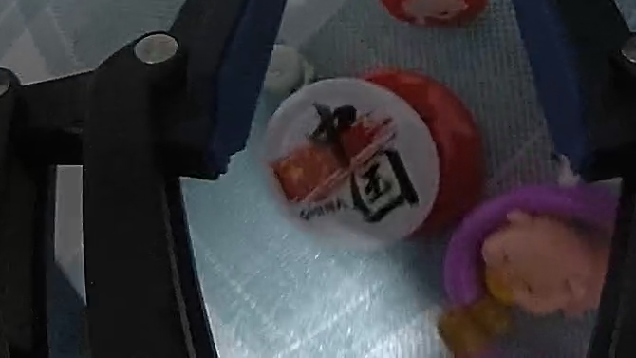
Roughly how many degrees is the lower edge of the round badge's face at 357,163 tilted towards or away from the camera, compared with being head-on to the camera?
Away by 5°

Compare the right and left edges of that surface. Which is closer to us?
Right

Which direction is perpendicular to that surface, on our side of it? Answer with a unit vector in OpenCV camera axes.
x=-0.43, y=0.10, z=-0.90

